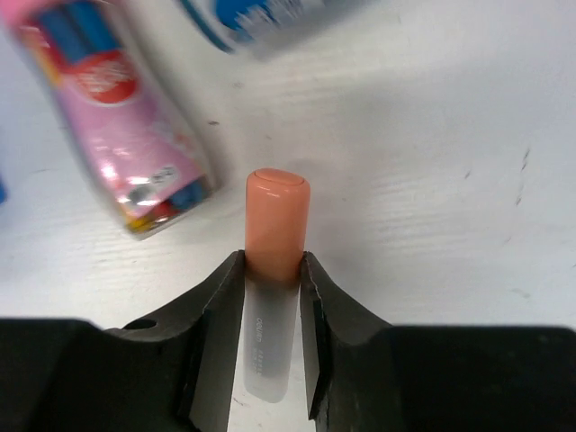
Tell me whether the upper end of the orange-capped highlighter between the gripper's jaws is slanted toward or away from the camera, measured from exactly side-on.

toward the camera

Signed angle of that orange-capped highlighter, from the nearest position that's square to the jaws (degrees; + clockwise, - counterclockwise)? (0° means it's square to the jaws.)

4

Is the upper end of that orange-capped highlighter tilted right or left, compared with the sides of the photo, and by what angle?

right by 3°

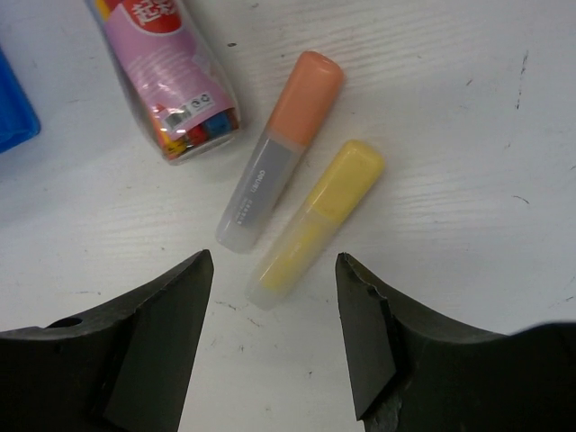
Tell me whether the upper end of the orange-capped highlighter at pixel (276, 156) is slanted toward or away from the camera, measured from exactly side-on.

toward the camera

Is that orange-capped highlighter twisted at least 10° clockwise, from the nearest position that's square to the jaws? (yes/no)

yes

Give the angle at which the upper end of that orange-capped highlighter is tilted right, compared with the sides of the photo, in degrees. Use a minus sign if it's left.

28

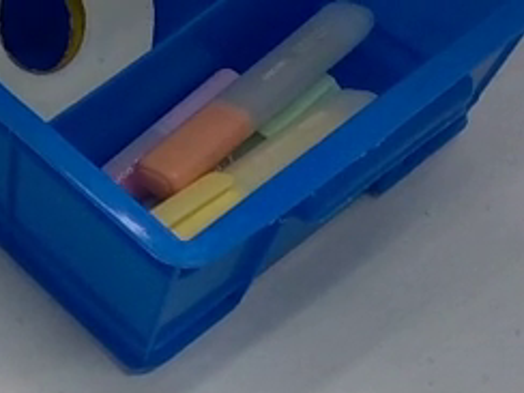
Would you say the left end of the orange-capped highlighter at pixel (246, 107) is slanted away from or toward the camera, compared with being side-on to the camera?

toward the camera

